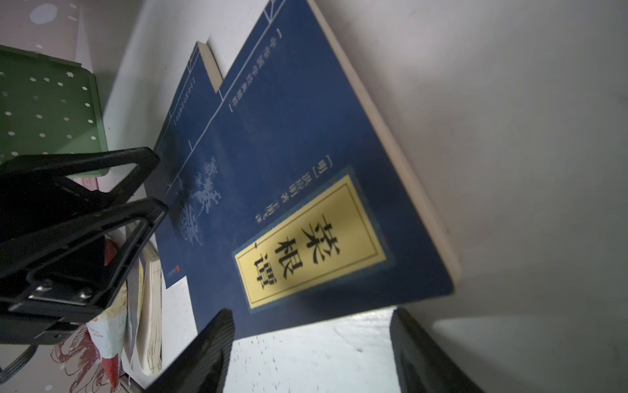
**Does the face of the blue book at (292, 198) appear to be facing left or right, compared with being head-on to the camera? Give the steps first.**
Normal (right, down, forward): (-0.63, 0.07, -0.77)
Result: Left

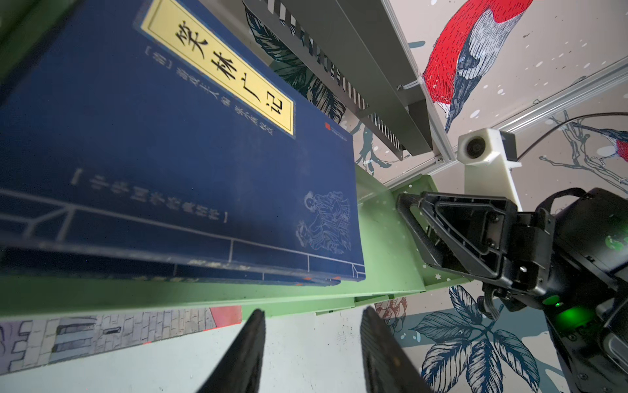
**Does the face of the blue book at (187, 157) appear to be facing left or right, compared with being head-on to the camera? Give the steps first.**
Normal (right, down, forward): (0.75, -0.32, -0.58)
Result: Right

